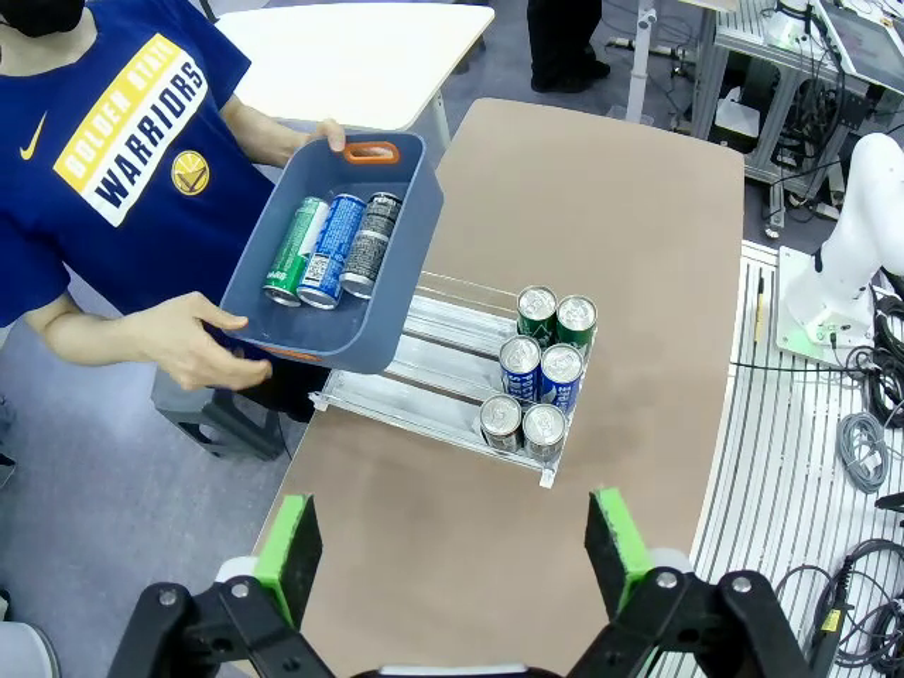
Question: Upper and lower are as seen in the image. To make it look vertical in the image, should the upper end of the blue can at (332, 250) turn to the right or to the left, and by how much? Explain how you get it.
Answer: Ends: upper (350, 195); lower (315, 306)
Result: turn it 17 degrees left

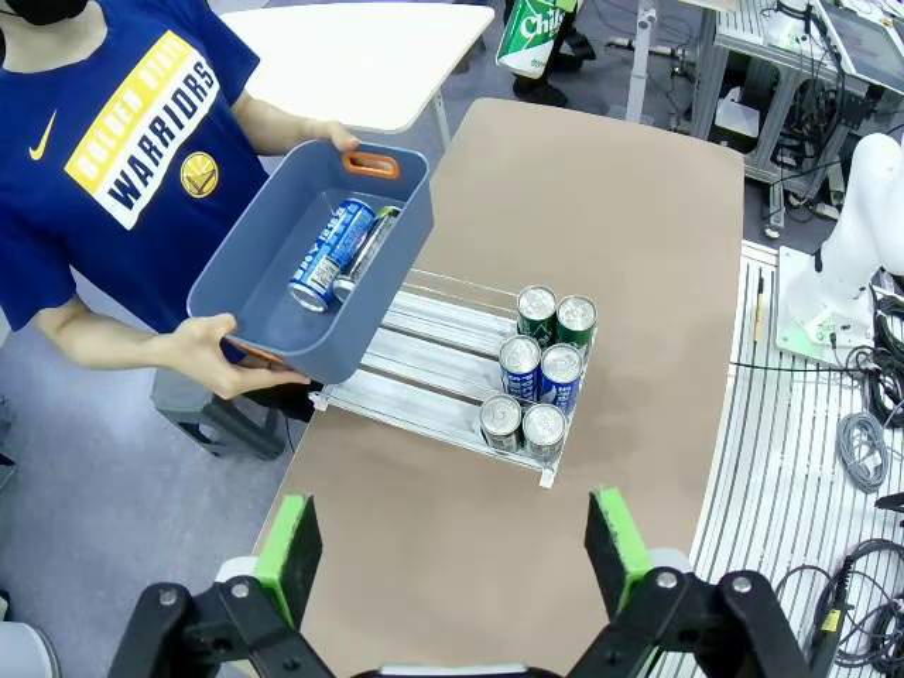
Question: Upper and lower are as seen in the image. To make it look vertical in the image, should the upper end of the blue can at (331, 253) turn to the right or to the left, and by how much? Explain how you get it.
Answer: Ends: upper (363, 202); lower (301, 305)
Result: turn it 31 degrees left

